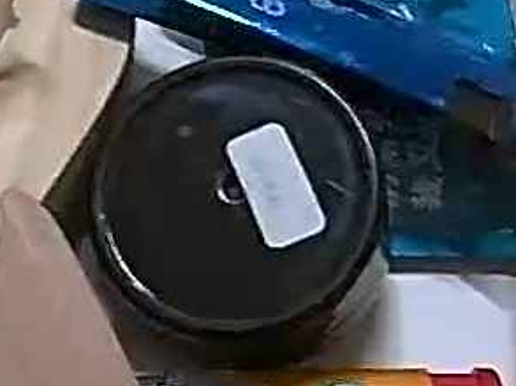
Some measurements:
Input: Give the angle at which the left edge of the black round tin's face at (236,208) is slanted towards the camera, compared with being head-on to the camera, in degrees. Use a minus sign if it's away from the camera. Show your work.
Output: Normal (right, down, forward): [-0.07, -0.42, -0.91]
Result: -6
